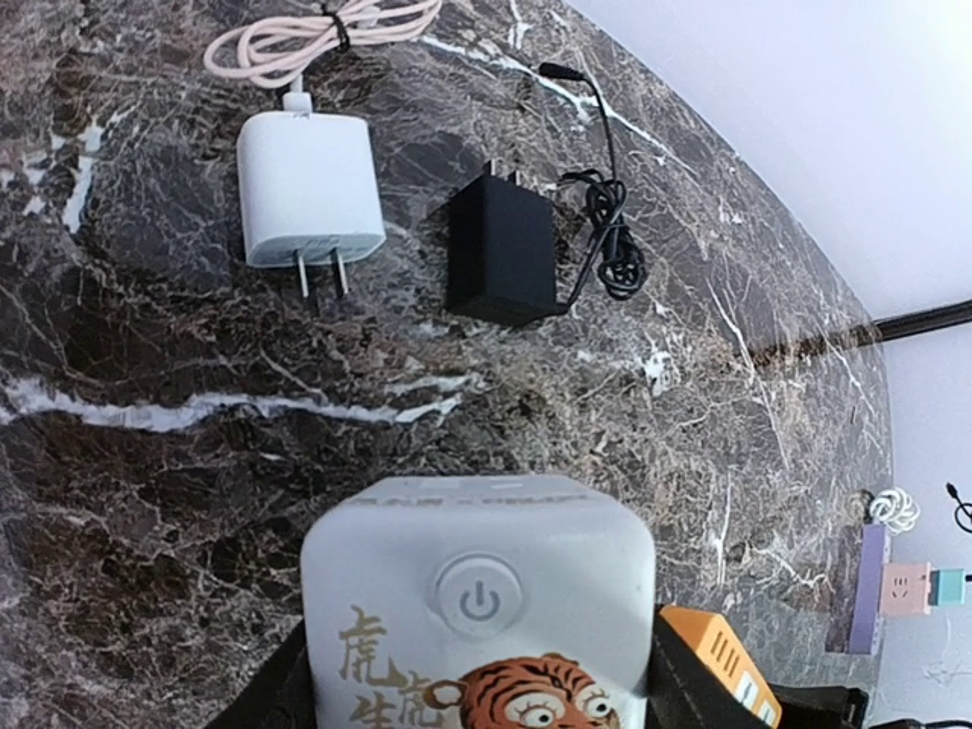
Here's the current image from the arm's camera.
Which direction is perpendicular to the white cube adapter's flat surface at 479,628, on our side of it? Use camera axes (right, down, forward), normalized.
x=0.05, y=-0.11, z=-0.99
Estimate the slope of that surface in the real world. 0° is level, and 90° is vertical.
34°.
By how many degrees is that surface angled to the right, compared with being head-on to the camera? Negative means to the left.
2
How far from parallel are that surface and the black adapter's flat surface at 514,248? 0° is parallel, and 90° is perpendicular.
32°.
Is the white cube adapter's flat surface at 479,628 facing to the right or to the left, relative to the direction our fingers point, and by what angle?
3° right.
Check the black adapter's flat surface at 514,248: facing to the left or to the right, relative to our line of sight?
Right.
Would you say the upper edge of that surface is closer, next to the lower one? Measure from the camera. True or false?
False.
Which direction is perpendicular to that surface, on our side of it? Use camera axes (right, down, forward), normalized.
x=0.57, y=-0.17, z=-0.81
